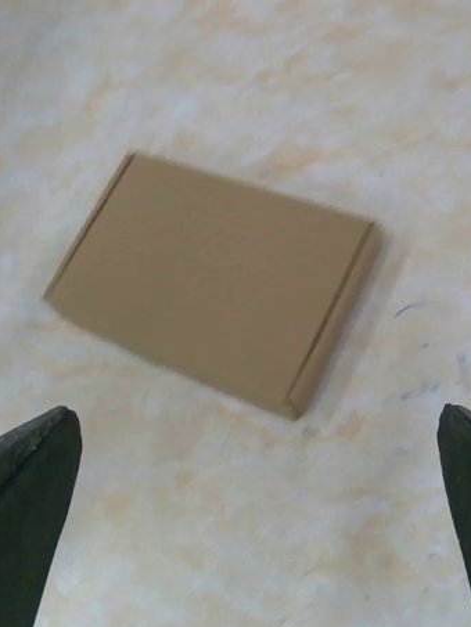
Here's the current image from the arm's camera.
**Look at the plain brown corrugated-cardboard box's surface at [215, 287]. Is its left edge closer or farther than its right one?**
Farther

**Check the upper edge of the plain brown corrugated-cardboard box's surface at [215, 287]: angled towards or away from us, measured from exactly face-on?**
Away

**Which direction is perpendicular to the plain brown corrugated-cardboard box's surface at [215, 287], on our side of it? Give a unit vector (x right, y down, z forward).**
(-0.29, -0.37, -0.88)

